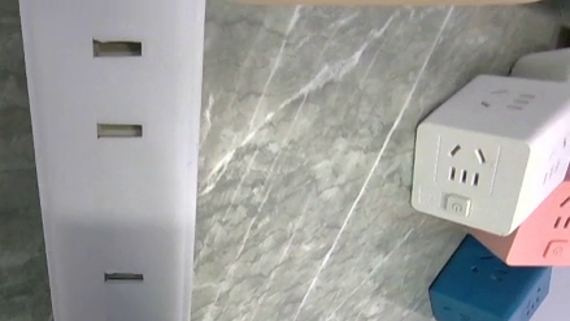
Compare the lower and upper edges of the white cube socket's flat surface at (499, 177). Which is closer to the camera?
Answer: Upper.
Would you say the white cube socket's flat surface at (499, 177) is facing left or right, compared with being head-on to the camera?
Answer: Left.
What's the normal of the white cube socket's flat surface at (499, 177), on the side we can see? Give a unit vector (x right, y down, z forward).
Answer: x=-0.63, y=0.44, z=-0.64
